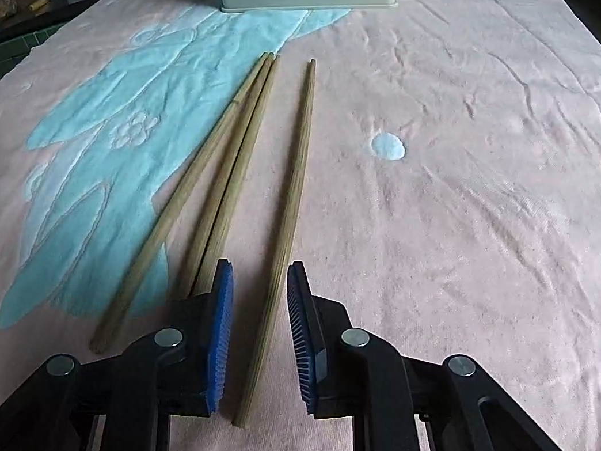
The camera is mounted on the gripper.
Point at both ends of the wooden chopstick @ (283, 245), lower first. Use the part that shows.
(243, 427) and (315, 60)
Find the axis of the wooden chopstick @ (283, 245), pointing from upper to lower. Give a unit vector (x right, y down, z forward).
x=-0.14, y=0.84, z=-0.53
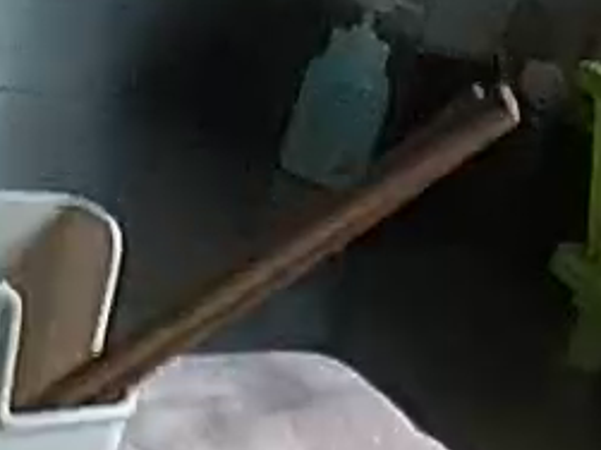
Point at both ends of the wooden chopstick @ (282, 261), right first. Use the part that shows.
(518, 99) and (44, 424)
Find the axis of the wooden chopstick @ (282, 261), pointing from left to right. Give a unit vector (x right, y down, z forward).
x=0.79, y=-0.55, z=-0.27
